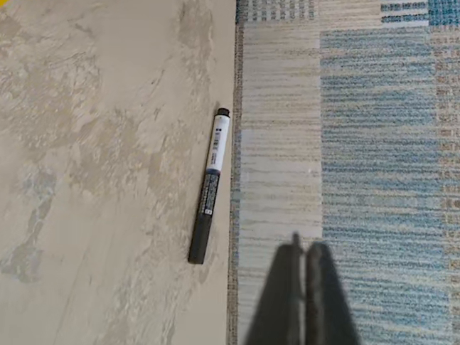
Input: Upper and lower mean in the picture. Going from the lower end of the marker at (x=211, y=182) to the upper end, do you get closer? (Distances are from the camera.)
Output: nope
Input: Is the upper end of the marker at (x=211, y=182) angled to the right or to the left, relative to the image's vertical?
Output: right
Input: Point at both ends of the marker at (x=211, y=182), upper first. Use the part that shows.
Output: (x=225, y=108) and (x=195, y=264)
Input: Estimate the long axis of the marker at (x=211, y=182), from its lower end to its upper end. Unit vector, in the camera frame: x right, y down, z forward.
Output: (0.16, -0.95, 0.28)
